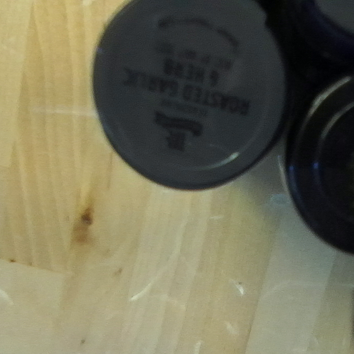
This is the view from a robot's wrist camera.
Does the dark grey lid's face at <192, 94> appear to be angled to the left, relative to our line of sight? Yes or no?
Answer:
Yes
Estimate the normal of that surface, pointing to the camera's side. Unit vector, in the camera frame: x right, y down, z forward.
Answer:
x=-0.19, y=0.08, z=-0.98
